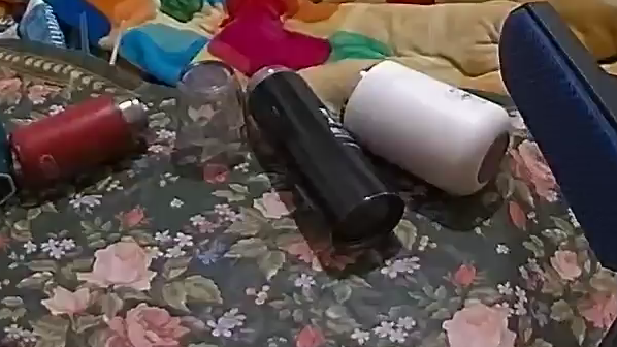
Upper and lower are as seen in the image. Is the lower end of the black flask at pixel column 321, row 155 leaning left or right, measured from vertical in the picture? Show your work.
Ends: lower column 381, row 238; upper column 261, row 70
Result: Right
